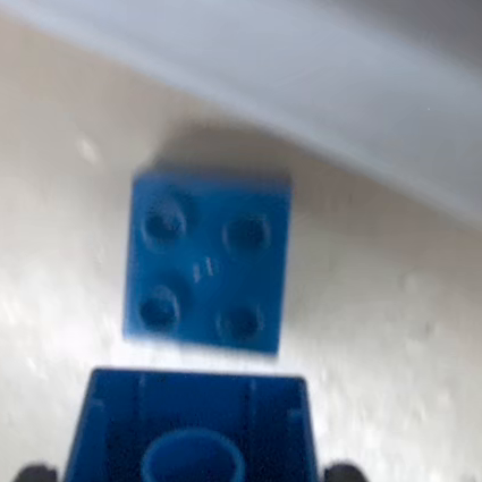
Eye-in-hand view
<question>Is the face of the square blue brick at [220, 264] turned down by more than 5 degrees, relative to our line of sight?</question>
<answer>Yep</answer>
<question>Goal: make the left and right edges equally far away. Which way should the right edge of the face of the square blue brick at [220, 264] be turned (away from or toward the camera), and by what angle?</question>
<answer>Turn it 3 degrees away from the camera</answer>
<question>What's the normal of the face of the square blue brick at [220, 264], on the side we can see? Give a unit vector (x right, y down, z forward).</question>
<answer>x=-0.03, y=0.21, z=-0.98</answer>
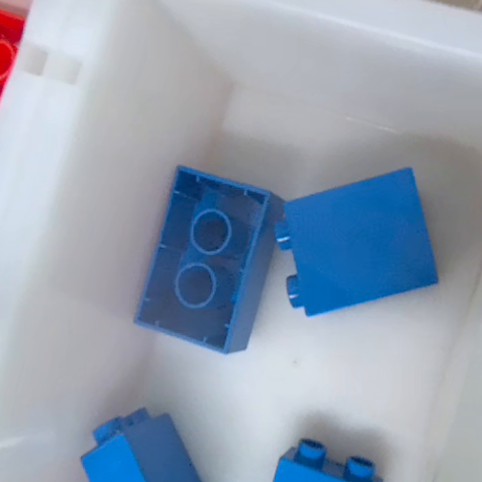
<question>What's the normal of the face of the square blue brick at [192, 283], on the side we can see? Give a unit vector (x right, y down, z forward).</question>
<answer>x=-0.15, y=-0.16, z=-0.98</answer>
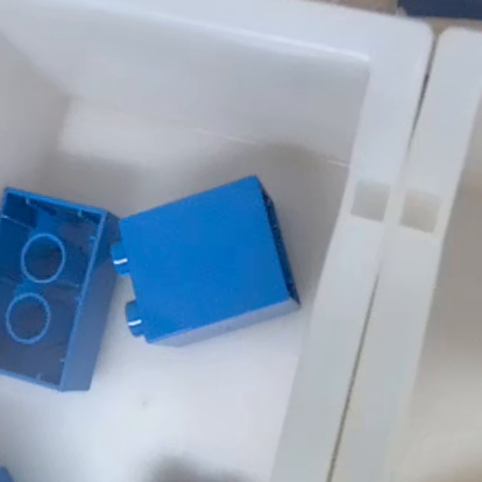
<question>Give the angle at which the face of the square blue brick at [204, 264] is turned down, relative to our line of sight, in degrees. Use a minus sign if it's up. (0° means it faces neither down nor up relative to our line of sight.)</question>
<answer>-8</answer>
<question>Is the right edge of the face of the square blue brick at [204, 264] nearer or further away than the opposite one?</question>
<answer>Nearer</answer>
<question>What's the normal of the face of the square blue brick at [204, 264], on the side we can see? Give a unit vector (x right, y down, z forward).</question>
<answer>x=-0.17, y=-0.16, z=-0.97</answer>
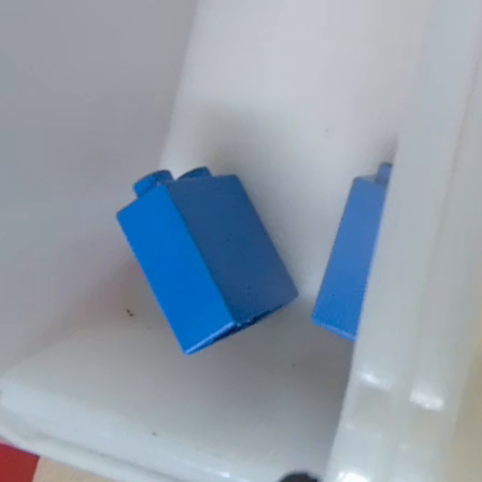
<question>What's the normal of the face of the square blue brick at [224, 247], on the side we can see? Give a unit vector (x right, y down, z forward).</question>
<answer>x=0.68, y=-0.47, z=-0.57</answer>
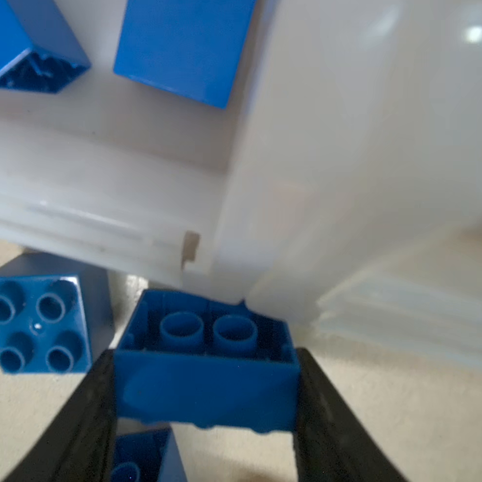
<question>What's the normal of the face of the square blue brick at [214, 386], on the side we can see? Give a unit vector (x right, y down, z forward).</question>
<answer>x=0.05, y=0.30, z=-0.95</answer>
